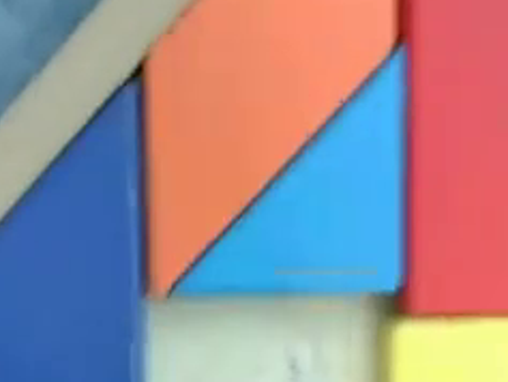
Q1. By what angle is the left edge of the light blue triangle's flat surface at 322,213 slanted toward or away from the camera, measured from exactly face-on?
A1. Toward the camera by 6 deg

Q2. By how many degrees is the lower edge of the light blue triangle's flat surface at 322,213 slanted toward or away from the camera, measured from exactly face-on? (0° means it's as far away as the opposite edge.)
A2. Toward the camera by 2 deg

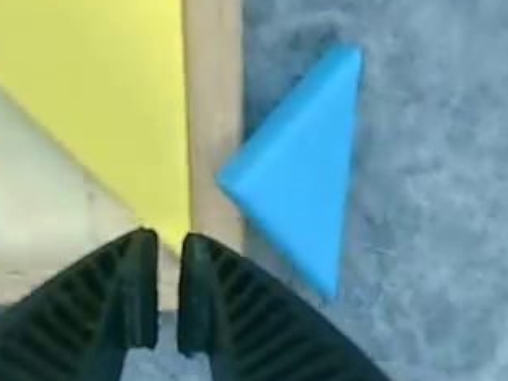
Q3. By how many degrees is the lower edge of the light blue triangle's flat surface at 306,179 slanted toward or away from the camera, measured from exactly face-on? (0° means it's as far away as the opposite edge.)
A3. Away from the camera by 14 deg

